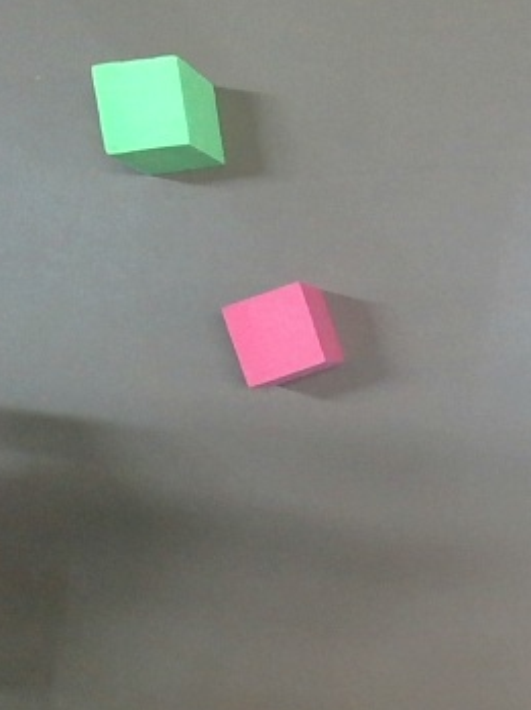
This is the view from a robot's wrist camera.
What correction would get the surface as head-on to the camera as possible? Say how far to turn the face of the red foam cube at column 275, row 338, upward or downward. turn it down by 3°
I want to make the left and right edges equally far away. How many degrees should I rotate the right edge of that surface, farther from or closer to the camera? turn it farther from the camera by 20°
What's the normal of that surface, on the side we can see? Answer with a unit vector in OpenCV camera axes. (-0.36, -0.02, -0.93)
